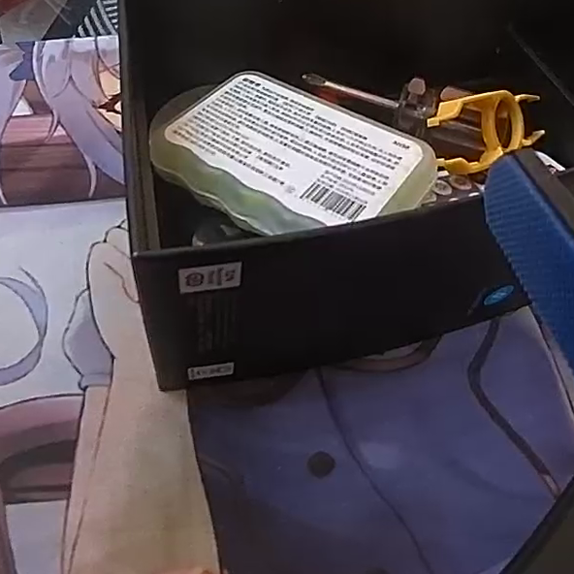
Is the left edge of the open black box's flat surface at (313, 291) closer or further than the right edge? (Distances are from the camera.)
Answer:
Closer
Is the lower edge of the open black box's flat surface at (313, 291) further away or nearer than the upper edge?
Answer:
Further away
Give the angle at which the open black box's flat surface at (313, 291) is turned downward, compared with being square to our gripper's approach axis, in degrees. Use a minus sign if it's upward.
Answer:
14
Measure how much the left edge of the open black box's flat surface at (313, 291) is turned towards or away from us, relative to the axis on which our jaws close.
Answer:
Towards by 10 deg
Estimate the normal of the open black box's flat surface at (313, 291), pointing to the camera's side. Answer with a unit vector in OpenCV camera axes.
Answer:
x=0.24, y=0.84, z=-0.49
